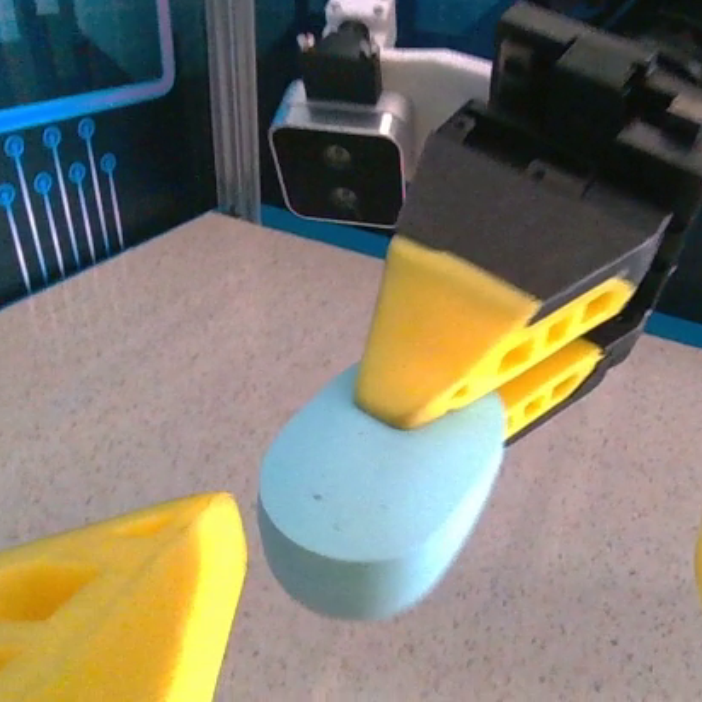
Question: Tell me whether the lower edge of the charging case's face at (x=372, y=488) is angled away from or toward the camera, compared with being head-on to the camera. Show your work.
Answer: Normal (right, down, forward): x=0.05, y=-0.75, z=-0.66
Result: toward the camera

